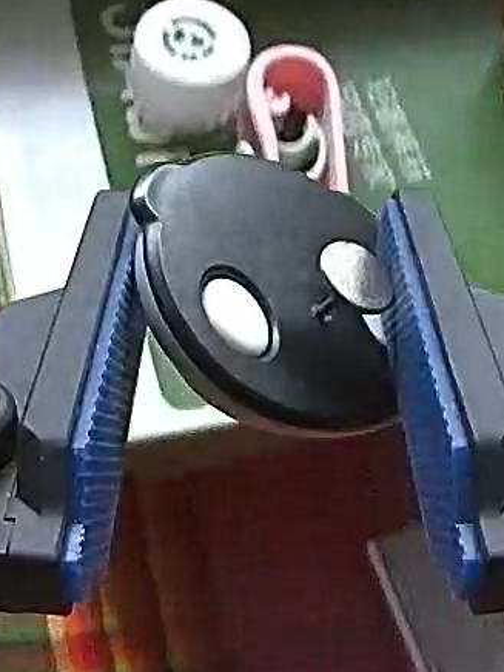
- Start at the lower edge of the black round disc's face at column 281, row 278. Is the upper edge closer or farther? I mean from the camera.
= Farther
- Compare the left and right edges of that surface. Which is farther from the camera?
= The right edge
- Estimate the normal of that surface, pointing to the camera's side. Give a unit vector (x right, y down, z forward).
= (0.35, -0.45, -0.82)
